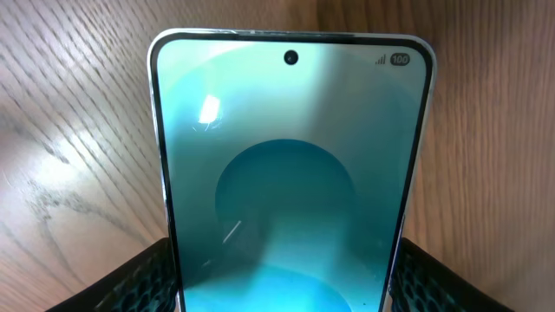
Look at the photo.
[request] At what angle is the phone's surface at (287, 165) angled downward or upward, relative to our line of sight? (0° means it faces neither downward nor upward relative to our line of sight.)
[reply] Down by 20 deg
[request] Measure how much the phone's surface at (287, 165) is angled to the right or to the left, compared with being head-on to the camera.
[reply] Left by 1 deg
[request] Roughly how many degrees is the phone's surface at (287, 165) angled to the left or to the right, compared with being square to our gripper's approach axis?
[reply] Left by 3 deg
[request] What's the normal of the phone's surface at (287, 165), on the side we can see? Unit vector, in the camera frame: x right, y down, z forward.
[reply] [-0.05, 0.31, -0.95]
